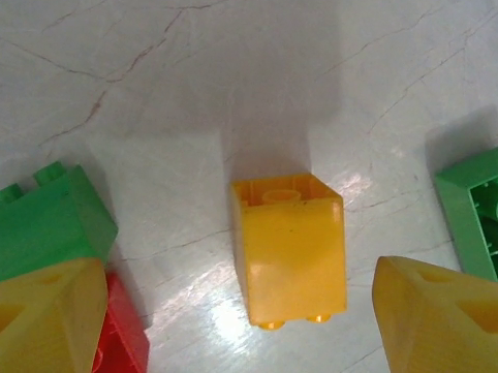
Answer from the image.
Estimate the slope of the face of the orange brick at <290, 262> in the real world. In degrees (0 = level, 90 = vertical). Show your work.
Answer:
Normal (right, down, forward): x=0.17, y=0.26, z=-0.95
Up: x=0.16, y=0.26, z=-0.95
Result: 1 degree
